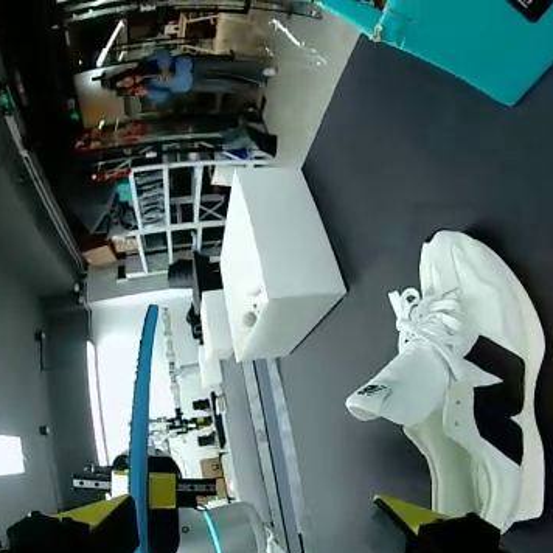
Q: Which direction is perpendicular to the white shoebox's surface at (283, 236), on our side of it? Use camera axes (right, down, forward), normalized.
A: x=0.28, y=-0.51, z=-0.81
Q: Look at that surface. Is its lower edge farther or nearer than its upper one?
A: Nearer
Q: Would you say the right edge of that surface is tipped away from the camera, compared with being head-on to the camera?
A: Yes
